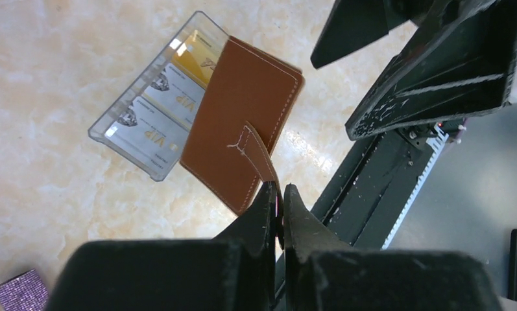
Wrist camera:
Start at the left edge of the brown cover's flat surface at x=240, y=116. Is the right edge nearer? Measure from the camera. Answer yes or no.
yes
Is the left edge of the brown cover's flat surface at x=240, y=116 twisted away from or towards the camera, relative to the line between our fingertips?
away from the camera
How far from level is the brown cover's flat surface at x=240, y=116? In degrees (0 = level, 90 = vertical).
52°
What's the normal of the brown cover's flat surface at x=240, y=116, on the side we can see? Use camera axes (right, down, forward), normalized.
x=-0.59, y=0.05, z=-0.81
